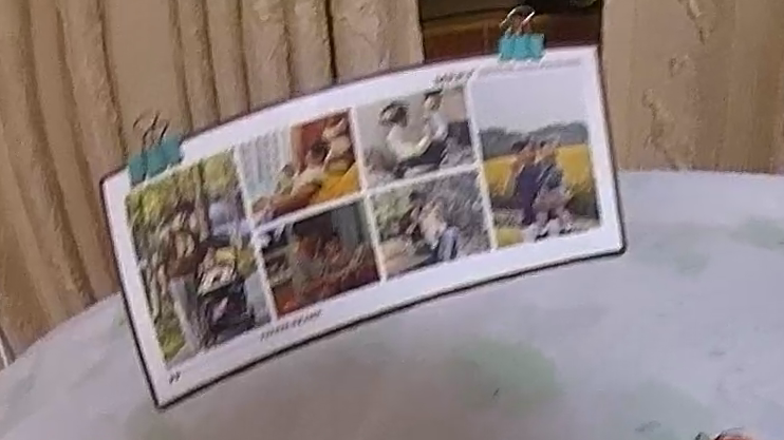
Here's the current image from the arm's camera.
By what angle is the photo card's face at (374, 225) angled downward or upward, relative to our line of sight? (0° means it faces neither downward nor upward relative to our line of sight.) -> 4 degrees upward.
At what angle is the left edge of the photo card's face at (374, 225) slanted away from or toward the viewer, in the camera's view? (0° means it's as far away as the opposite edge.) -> 4 degrees toward the viewer.
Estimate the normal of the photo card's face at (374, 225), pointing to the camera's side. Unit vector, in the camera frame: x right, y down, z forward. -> [0.10, -0.07, -0.99]
